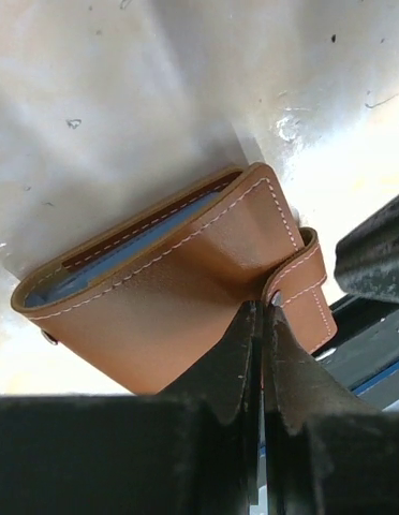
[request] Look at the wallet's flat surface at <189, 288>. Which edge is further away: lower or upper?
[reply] the lower edge
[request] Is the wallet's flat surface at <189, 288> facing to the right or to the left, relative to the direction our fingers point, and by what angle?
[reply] 28° to the right
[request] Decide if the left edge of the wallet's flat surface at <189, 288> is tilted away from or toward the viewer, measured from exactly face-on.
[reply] toward the viewer
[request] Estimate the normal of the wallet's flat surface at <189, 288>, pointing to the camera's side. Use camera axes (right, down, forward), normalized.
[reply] [0.38, 0.58, -0.72]
